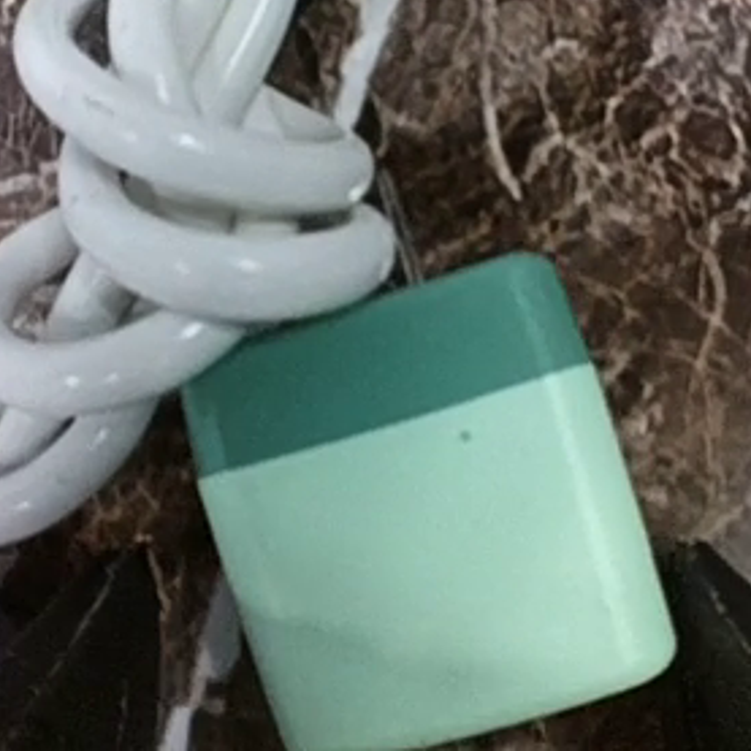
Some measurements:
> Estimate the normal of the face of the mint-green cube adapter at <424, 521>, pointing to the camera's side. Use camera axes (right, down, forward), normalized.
x=-0.16, y=-0.01, z=-0.99
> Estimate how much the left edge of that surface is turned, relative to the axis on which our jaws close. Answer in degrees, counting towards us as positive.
-7
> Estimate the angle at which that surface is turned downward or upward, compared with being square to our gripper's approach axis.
Up by 41 degrees
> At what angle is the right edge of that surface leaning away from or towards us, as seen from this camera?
Towards by 7 degrees
